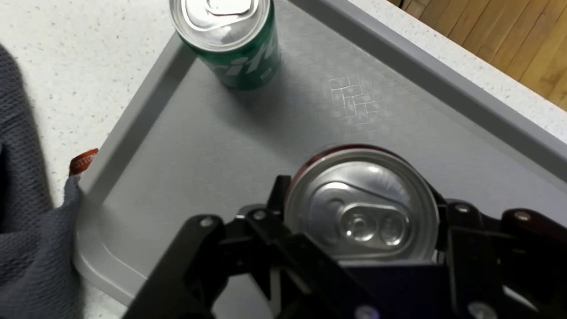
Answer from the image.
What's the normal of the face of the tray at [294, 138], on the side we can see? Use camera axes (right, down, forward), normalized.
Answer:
[0.01, 0.03, -1.00]
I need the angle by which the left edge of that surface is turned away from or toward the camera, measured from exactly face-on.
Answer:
Toward by 2°
